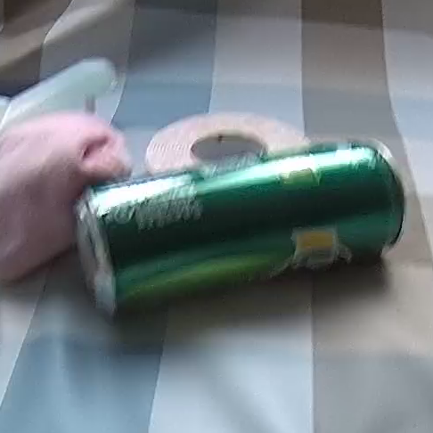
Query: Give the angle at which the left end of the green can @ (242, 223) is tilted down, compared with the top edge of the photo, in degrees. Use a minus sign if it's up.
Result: 13
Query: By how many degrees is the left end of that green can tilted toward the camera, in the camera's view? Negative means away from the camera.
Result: 20
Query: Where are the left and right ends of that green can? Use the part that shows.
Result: (82, 263) and (403, 189)
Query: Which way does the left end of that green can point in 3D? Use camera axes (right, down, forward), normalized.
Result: x=-0.93, y=0.22, z=-0.28
